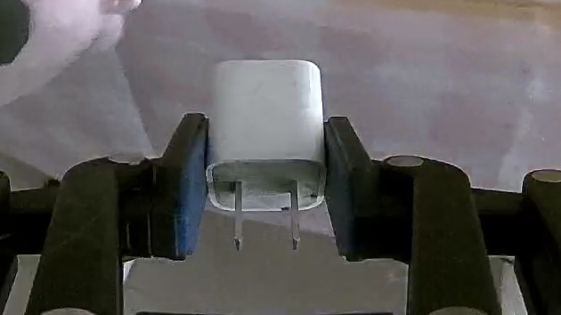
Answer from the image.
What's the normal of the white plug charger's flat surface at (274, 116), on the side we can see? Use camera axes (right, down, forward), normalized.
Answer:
x=0.00, y=-0.57, z=-0.82
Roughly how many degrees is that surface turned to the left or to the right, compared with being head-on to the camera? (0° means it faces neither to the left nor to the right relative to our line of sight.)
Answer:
1 degree to the left.
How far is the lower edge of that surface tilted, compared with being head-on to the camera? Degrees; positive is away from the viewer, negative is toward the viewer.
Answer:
-38
